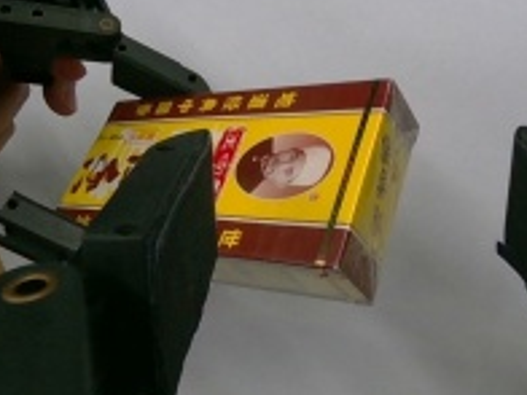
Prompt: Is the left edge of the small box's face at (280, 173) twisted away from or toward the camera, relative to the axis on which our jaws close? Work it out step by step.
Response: Normal (right, down, forward): x=-0.51, y=-0.49, z=-0.71
Line between the fingertips: x=1.00, y=0.01, z=-0.08
Result: Away

